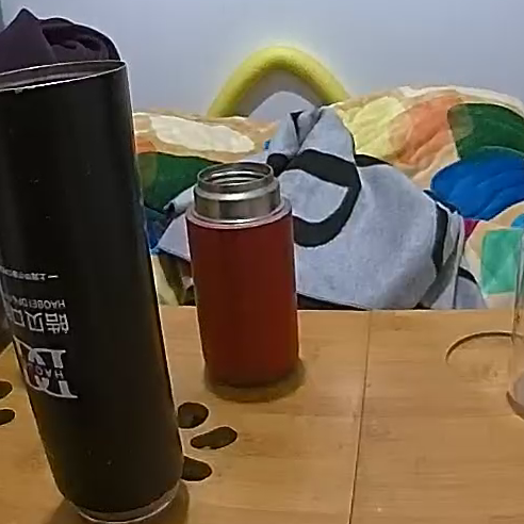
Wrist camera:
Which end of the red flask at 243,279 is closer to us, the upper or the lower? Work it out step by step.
Ends: upper 230,165; lower 256,392
Axis, lower to upper (right, down, forward): [-0.09, -0.91, -0.40]
Result: upper
